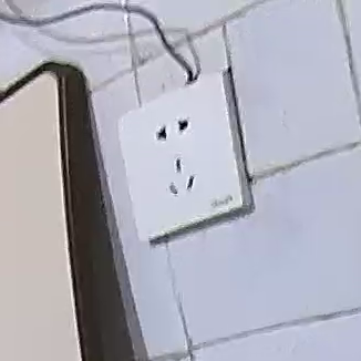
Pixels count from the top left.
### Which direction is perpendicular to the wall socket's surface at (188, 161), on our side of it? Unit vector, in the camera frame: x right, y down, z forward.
(-0.67, 0.00, -0.74)

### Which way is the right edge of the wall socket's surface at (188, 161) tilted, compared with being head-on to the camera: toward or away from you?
toward me

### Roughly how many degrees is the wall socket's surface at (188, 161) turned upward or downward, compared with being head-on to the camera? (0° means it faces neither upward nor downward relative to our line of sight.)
upward by 2 deg

